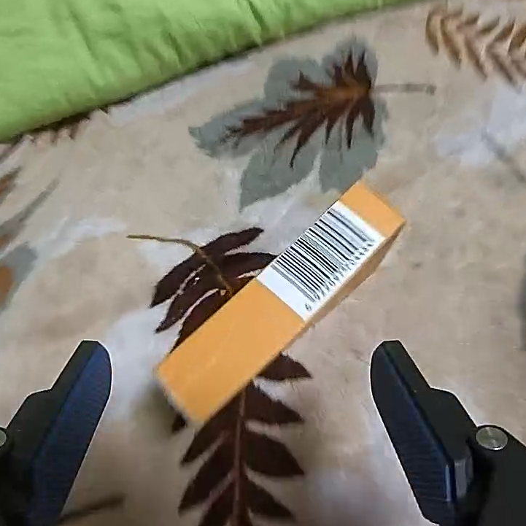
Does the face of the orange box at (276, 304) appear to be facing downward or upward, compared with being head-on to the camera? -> Upward.
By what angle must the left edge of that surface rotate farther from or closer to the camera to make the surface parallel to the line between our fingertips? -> Turn it closer to the camera by 3°.
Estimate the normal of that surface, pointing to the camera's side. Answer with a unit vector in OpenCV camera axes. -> x=0.00, y=-0.45, z=-0.89
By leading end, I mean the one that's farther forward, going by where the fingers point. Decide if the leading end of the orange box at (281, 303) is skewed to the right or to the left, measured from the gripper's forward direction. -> To the right.
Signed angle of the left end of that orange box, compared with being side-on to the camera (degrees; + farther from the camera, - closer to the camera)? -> -20
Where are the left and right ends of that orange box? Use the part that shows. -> (170, 402) and (388, 200)
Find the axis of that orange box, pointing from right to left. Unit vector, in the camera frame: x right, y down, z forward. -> x=-0.71, y=0.62, z=-0.33
